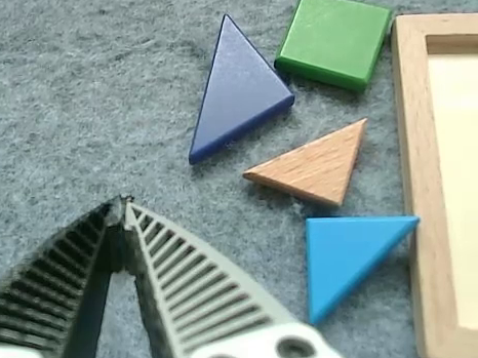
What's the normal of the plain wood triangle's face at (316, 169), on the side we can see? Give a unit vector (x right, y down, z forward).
[-0.01, -0.28, -0.96]
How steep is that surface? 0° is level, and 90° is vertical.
1 degree.
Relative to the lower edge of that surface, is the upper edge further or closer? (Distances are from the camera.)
Further.
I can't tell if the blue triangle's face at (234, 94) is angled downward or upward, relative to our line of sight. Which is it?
Up.
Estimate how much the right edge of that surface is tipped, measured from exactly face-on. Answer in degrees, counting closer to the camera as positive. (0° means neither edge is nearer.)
1
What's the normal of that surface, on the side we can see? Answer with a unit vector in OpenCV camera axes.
[0.00, -0.29, -0.96]
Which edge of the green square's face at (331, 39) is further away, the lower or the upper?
Upper.
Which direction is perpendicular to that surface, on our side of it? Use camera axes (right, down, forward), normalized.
[-0.01, -0.28, -0.96]
